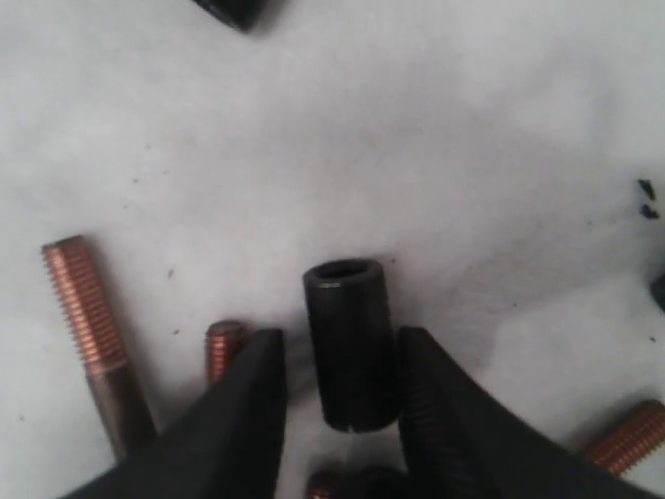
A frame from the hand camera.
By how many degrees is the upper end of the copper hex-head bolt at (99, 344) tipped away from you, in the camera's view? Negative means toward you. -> -12
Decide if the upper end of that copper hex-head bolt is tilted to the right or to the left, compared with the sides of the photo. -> Left
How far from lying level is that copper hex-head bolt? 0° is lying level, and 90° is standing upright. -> 4 deg
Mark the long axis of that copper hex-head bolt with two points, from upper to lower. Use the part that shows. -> (60, 241) and (138, 450)
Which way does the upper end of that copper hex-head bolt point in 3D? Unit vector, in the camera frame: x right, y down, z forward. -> [-0.28, -0.94, -0.18]
